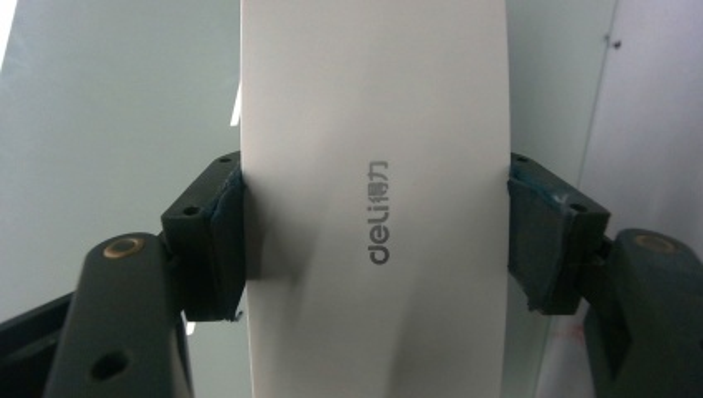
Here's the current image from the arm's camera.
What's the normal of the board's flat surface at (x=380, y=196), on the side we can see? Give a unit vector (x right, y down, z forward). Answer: x=-0.05, y=0.08, z=-1.00
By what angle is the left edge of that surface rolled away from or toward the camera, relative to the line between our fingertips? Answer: 3° away from the camera
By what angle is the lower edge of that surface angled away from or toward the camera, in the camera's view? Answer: 4° away from the camera
